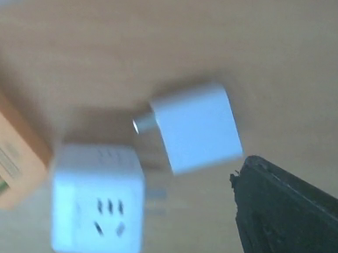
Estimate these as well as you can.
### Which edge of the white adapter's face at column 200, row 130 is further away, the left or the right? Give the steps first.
Normal (right, down, forward): [0.21, 0.23, -0.95]
Result: Right

